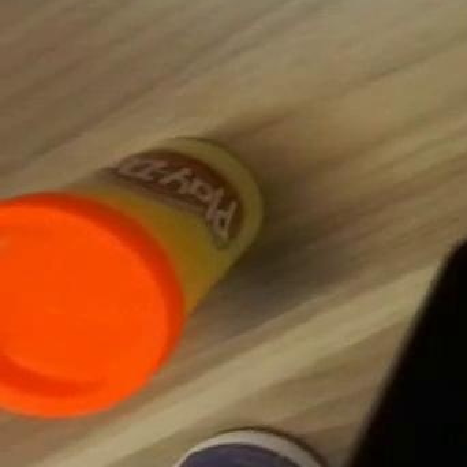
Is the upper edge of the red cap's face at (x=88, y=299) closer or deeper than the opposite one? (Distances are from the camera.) closer
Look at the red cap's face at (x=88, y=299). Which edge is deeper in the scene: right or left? left
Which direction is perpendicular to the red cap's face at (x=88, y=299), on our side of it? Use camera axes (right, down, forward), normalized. (-0.51, 0.45, -0.73)
